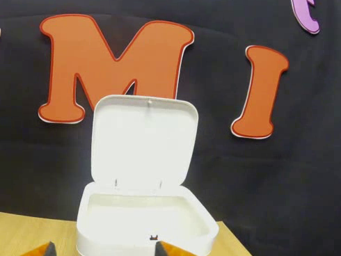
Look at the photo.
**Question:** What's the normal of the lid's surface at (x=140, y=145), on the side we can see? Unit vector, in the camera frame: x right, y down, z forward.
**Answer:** (0.29, 0.17, -0.94)

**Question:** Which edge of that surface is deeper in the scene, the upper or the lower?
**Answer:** the lower edge

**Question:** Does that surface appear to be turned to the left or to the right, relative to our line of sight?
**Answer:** to the right

